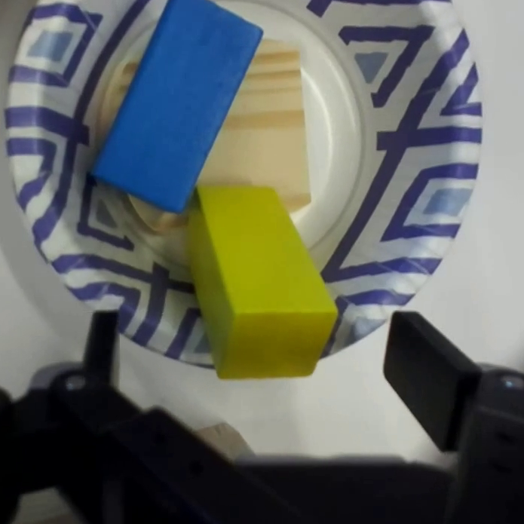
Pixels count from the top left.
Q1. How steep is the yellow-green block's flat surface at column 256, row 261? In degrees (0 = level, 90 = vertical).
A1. 55 degrees.

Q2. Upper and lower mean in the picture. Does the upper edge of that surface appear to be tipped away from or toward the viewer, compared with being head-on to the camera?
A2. Away.

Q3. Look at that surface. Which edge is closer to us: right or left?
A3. Left.

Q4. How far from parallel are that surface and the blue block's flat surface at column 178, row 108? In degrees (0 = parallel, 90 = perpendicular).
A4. 56 degrees.

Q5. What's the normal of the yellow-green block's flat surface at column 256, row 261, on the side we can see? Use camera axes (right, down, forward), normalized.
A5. (0.18, -0.79, -0.59)

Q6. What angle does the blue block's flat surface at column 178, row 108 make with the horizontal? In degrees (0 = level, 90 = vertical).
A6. 3 degrees.

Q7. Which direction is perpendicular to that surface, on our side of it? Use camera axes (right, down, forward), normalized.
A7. (0.25, 0.07, -0.96)

